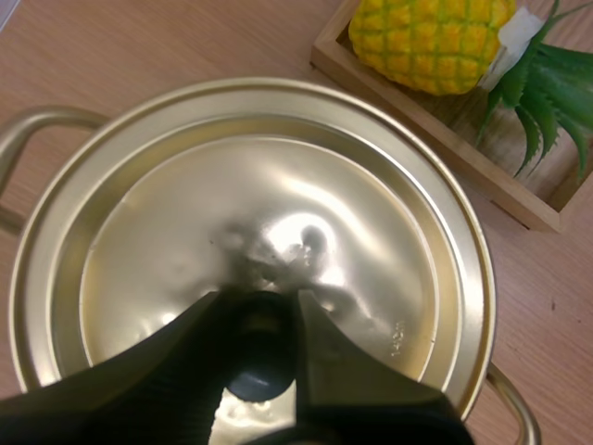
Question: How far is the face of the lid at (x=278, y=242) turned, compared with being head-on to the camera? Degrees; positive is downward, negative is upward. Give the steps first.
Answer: Normal (right, down, forward): x=0.02, y=0.06, z=-1.00
Result: 7

